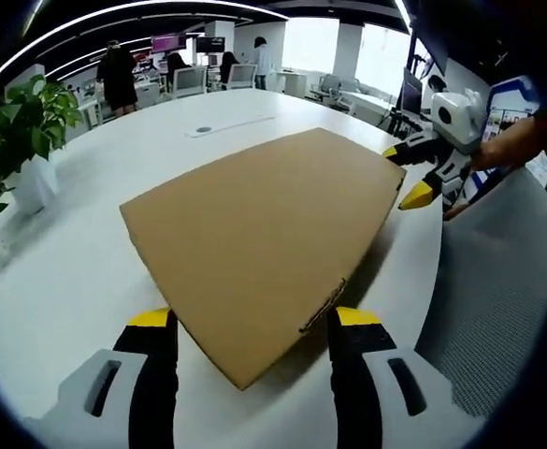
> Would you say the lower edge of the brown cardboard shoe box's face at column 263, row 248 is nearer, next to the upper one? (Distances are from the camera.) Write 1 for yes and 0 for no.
1
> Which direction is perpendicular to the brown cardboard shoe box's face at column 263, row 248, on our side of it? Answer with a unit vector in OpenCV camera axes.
[0.14, -0.65, -0.75]
